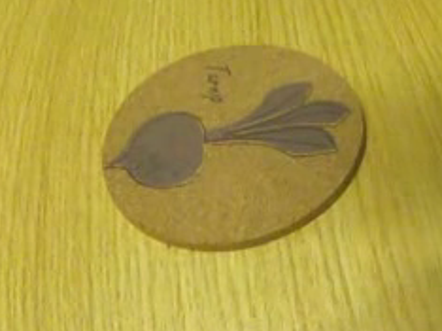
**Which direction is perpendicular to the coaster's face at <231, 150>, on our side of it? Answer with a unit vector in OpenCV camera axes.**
(-0.22, -0.53, -0.82)

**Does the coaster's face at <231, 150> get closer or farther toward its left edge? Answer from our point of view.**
farther

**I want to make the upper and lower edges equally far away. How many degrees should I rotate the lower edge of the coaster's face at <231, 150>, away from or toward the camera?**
turn it 35 deg away from the camera

